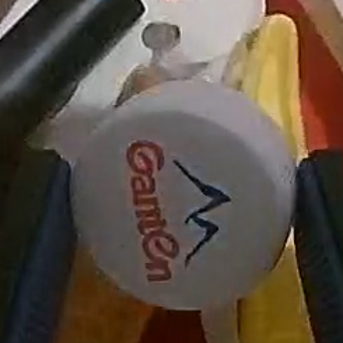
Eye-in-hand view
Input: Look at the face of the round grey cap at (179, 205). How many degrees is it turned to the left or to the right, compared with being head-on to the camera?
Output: 10° to the left
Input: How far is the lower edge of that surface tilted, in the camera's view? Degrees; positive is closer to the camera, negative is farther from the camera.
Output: -24
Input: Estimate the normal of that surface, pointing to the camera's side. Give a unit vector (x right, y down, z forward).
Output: [-0.17, 0.37, -0.92]
